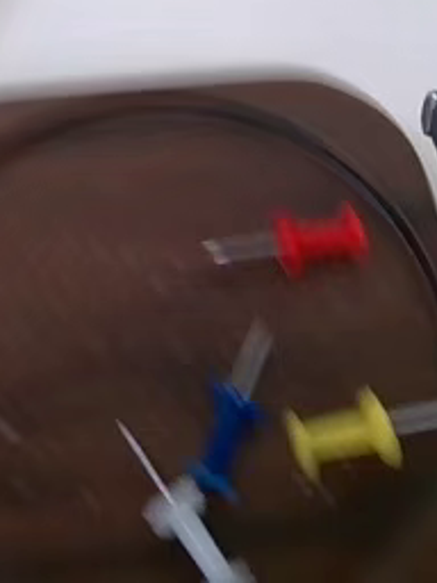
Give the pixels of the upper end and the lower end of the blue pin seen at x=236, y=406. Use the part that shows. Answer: x=262, y=321 and x=207, y=495
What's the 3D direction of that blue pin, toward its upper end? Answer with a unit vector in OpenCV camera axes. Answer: (0.32, -0.85, 0.41)
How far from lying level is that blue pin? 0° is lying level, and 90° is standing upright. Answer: 1°
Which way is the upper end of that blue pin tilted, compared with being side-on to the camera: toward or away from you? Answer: away from me
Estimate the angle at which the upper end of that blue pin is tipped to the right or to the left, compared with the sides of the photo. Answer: to the right by 18°
